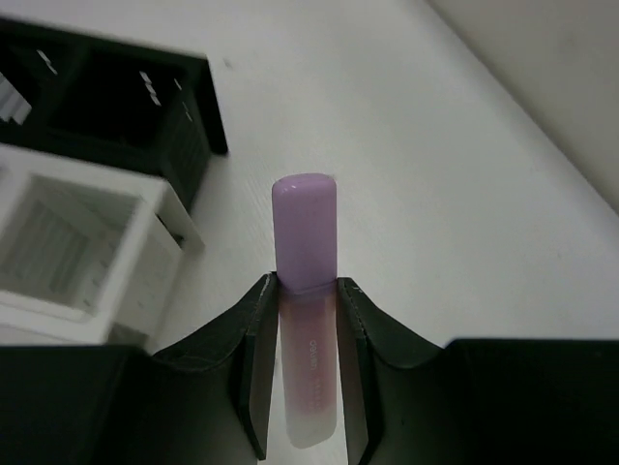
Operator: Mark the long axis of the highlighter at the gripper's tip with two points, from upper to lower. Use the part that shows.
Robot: x=308, y=173 and x=310, y=447
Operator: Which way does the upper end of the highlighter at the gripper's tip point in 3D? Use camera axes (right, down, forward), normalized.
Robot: x=-0.01, y=-0.95, z=-0.32
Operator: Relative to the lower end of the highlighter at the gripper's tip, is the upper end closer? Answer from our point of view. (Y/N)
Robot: Y
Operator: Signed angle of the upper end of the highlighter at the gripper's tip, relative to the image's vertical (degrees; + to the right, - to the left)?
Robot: 0
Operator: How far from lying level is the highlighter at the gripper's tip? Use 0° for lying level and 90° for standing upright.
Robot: 39 degrees
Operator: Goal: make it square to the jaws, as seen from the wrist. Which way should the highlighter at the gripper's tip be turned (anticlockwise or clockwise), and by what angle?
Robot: 0 degrees
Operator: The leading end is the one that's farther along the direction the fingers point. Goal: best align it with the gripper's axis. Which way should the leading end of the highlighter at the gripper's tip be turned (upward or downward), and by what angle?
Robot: turn it 59 degrees downward
